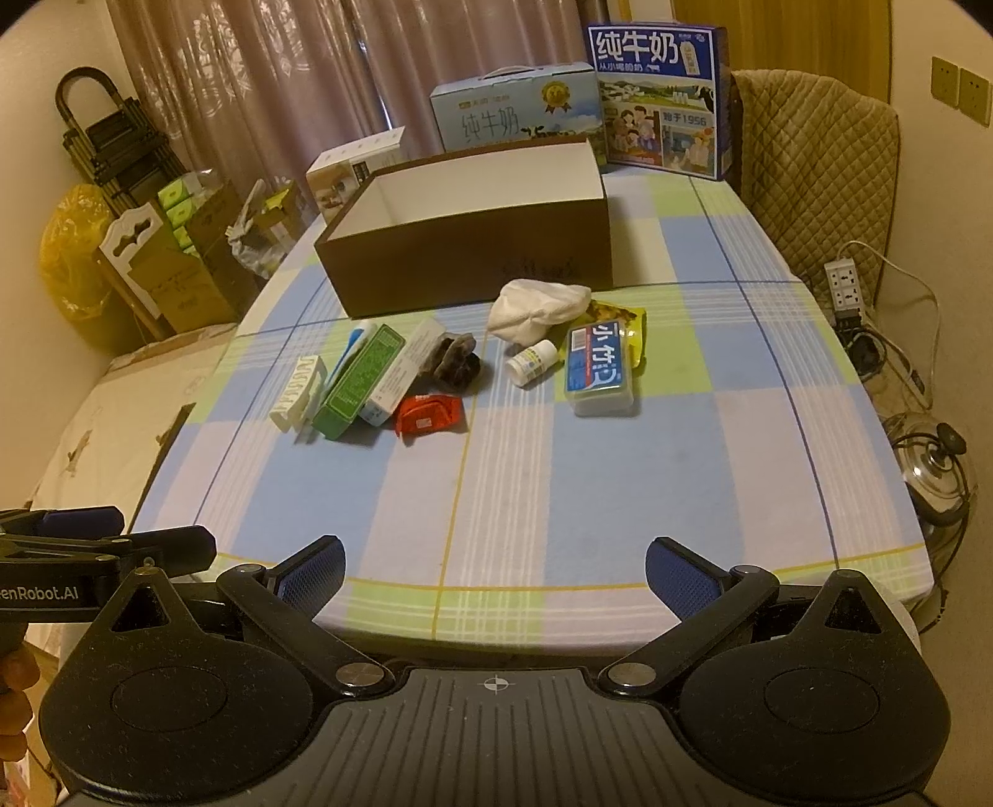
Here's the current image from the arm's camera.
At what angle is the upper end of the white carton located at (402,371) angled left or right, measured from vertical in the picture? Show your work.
Ends: upper (436,320); lower (369,423)
Result: Right by 33°.
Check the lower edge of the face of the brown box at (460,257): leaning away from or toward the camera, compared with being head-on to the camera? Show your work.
Normal (right, down, forward): x=-0.09, y=0.76, z=-0.65
Result: Away.
